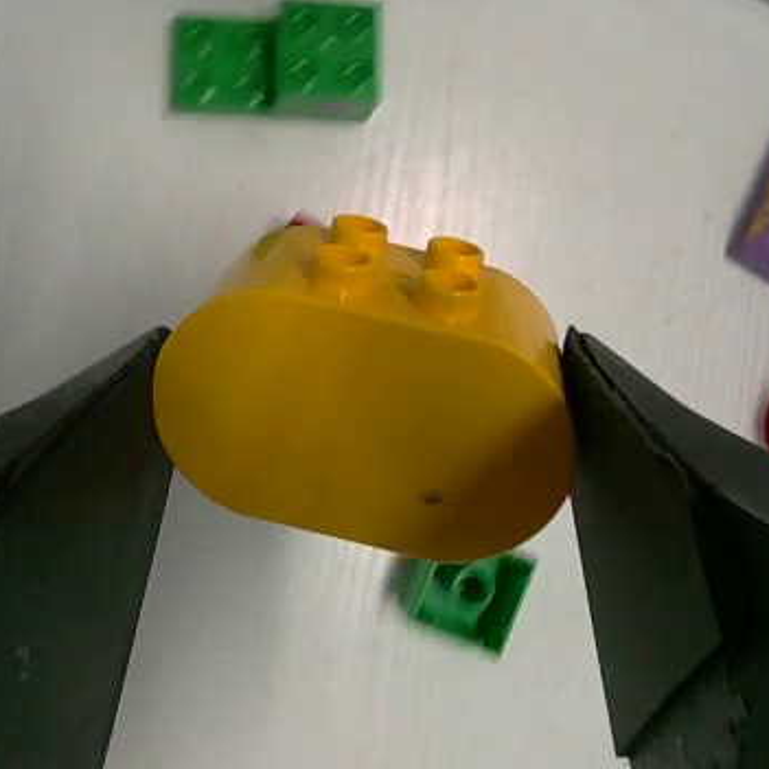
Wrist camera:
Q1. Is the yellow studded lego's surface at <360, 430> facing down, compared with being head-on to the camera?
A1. yes

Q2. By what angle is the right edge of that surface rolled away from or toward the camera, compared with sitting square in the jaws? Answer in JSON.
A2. {"direction": "toward", "degrees": 3}

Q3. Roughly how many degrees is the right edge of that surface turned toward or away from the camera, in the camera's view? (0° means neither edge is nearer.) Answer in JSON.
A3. {"direction": "toward", "degrees": 7}

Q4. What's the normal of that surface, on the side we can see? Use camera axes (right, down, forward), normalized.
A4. (-0.09, 0.48, -0.87)

